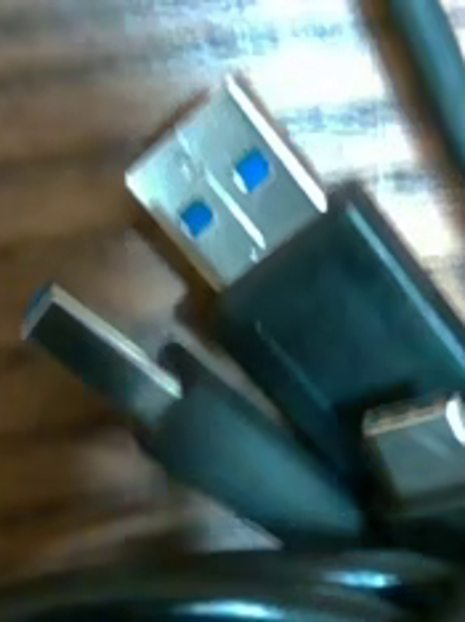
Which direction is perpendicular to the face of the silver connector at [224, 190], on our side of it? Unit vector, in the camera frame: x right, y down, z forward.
x=0.07, y=0.05, z=-1.00
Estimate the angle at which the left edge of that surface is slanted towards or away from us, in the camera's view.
4° towards.
